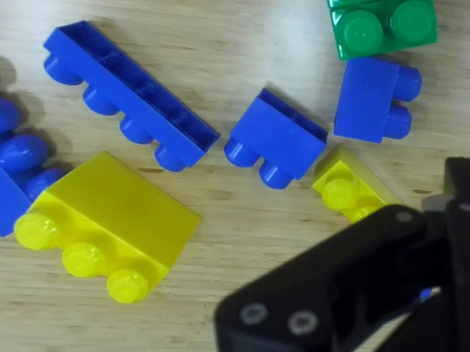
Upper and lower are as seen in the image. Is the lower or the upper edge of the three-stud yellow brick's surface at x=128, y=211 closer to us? lower
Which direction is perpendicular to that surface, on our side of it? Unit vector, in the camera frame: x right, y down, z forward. x=0.57, y=-0.69, z=-0.45
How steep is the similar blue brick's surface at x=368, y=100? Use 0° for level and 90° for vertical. 1°
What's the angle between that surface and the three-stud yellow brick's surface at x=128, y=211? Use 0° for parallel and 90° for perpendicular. 90°
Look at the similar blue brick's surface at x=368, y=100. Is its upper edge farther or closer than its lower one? closer
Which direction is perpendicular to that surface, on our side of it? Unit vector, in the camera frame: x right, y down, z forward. x=-0.22, y=0.39, z=-0.89
